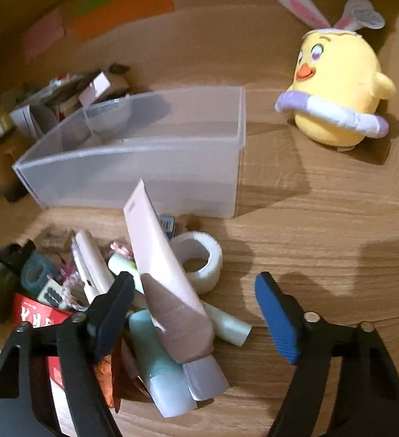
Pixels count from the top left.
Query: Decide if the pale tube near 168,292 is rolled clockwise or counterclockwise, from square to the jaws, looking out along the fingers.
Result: CCW.
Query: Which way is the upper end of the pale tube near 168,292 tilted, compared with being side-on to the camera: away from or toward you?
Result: Away.
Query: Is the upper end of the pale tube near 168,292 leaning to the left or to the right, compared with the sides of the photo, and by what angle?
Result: Left by 22°.
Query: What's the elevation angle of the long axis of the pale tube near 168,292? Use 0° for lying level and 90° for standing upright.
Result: 13°.
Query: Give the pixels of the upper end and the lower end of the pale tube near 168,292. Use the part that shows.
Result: 129,184 and 216,395
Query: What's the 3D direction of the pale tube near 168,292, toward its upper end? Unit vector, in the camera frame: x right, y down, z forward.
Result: x=-0.41, y=-0.79, z=0.46
